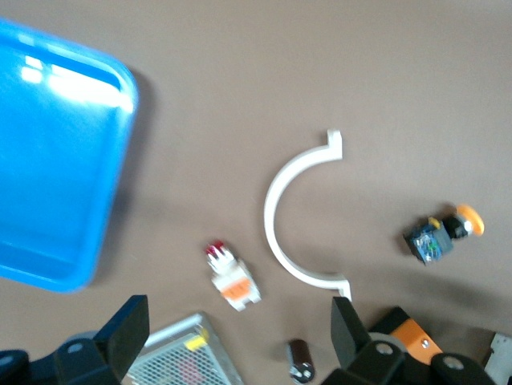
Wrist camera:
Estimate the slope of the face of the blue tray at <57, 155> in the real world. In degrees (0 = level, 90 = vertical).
0 degrees.

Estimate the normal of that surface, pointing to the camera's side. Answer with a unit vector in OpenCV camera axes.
[0.01, 0.15, -0.99]

